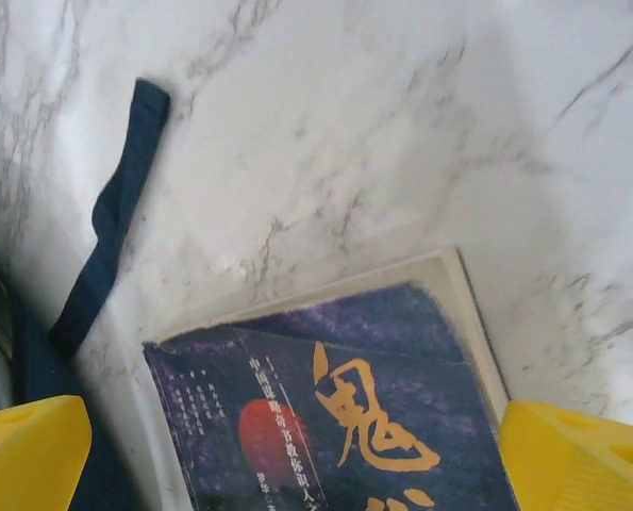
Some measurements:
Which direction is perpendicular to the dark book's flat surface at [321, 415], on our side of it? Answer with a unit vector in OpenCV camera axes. (-0.50, 0.14, -0.85)
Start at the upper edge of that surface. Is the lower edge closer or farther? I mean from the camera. farther
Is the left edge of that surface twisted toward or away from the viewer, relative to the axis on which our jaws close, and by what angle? away from the viewer by 33 deg
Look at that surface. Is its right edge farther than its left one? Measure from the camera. no
